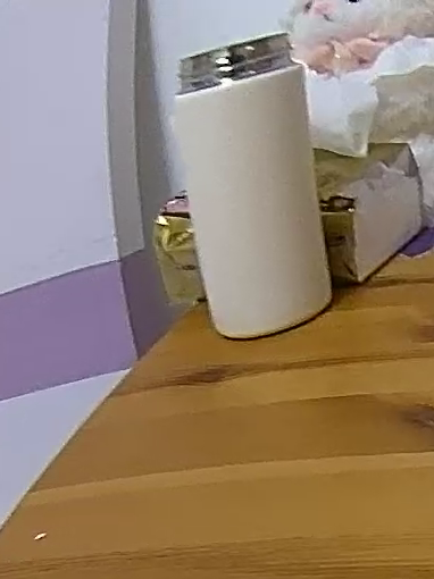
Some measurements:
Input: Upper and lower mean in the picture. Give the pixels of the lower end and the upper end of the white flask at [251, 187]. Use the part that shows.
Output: [273, 332] and [237, 42]
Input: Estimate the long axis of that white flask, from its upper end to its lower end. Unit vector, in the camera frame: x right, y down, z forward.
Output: [0.23, 0.92, 0.32]
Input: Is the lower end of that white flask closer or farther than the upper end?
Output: farther
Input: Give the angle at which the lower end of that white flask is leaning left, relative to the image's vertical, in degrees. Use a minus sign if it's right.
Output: -7
